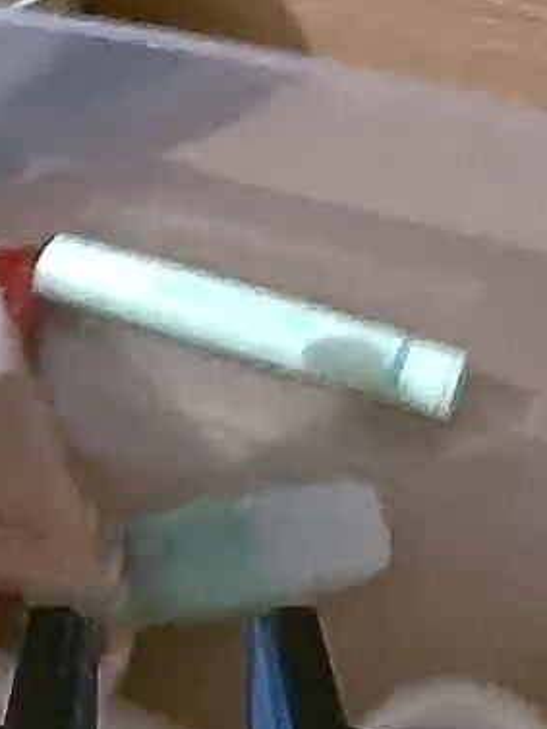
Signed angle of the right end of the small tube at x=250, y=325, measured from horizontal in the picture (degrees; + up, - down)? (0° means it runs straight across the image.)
-17
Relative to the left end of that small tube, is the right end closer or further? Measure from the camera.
Closer.
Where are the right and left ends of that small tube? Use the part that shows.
x=462, y=389 and x=38, y=262
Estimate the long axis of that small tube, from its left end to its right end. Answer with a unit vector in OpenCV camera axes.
(0.92, 0.29, -0.25)
